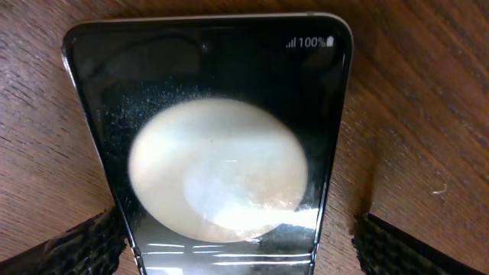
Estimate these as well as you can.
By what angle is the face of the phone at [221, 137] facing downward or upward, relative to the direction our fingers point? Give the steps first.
Normal (right, down, forward): x=0.00, y=0.44, z=-0.90
Fingers: x=0.01, y=-0.44, z=0.90
Result: 0°
